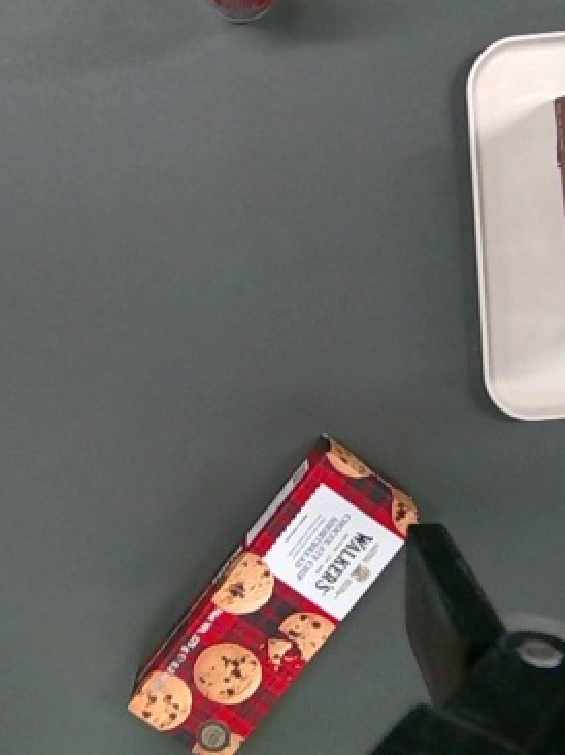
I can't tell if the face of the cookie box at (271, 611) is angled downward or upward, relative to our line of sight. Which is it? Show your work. Normal (right, down, forward): [0.04, 0.29, -0.96]
Result: Down.
